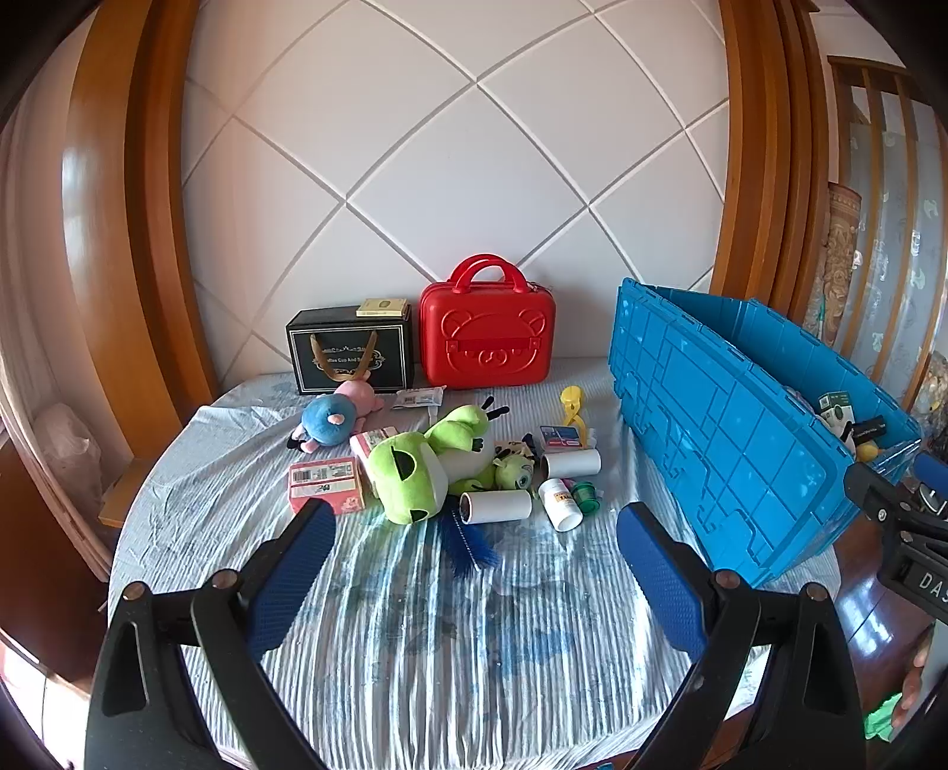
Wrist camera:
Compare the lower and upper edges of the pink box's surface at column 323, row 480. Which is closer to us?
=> the lower edge
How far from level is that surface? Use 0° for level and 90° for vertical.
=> 5 degrees
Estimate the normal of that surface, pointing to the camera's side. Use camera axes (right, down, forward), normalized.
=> x=0.08, y=-0.82, z=-0.57
